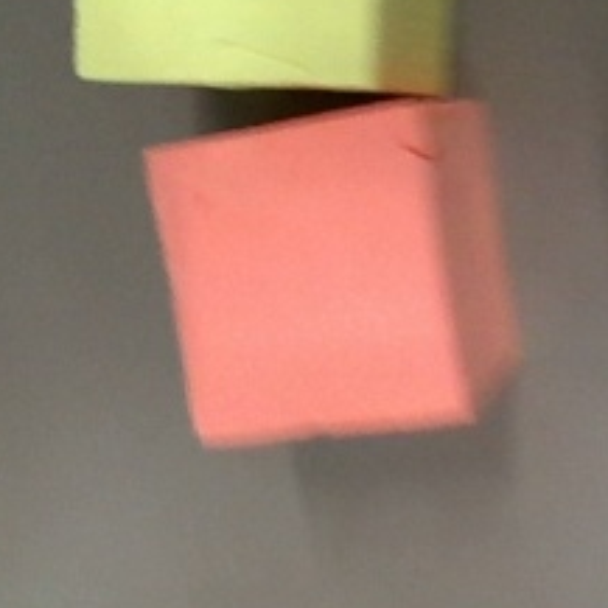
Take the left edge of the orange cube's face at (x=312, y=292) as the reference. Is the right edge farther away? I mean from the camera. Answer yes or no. no
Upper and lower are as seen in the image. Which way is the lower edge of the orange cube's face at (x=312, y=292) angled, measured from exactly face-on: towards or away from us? away
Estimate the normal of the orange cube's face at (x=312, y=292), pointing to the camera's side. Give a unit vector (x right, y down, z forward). (-0.42, 0.16, -0.89)
